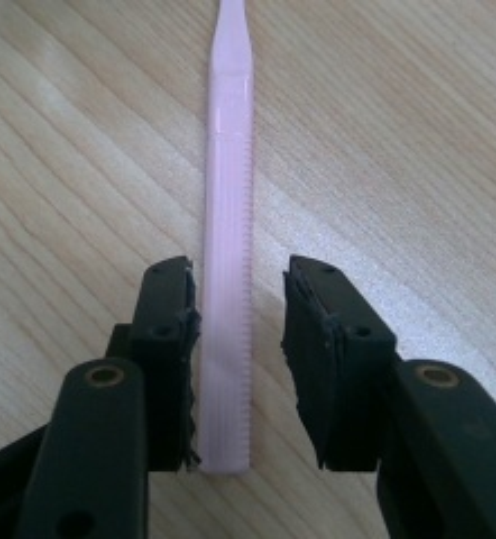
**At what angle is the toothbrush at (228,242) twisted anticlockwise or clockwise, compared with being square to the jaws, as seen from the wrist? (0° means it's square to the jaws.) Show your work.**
Ends: upper (232,0); lower (224,473)
Axis, lower to upper (right, down, forward): (0.01, -0.99, 0.16)
Fingers: (-0.10, -0.31, 0.95)
Result: Clockwise by 1°

